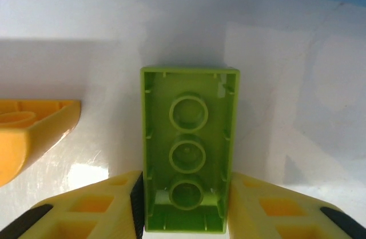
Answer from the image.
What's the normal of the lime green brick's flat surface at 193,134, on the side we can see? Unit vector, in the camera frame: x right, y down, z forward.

[-0.02, 0.31, -0.95]

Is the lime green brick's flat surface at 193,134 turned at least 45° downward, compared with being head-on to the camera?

no

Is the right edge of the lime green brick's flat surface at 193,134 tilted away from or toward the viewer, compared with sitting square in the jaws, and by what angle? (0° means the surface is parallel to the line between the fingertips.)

1° toward the viewer

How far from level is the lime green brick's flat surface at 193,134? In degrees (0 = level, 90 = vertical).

2°

